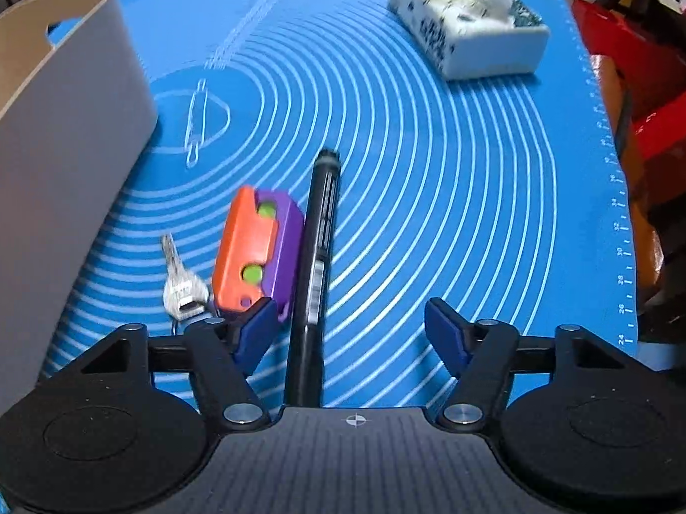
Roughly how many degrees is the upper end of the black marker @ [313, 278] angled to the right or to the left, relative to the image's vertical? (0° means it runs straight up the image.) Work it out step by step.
Ends: upper [329, 149]; lower [299, 406]
Result: 7 degrees to the right
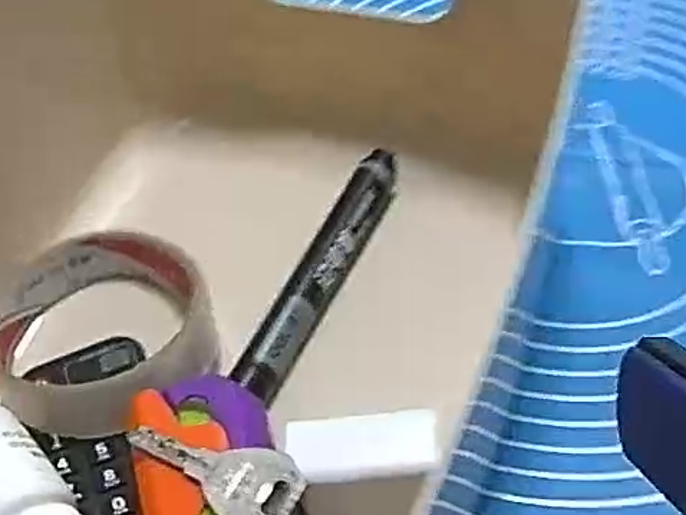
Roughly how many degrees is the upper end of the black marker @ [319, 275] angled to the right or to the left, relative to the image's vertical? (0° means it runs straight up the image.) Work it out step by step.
Ends: upper [392, 153]; lower [246, 395]
Result: 31 degrees to the right
